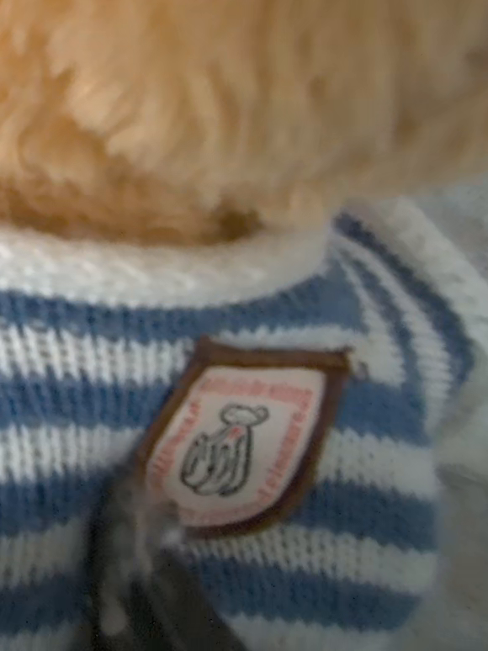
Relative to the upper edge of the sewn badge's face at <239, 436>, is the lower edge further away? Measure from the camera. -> yes
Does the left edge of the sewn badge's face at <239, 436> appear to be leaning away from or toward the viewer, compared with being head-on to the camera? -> toward
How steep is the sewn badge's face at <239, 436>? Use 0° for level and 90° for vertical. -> 46 degrees
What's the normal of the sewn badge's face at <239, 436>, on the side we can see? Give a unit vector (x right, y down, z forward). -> [0.56, 0.44, -0.71]
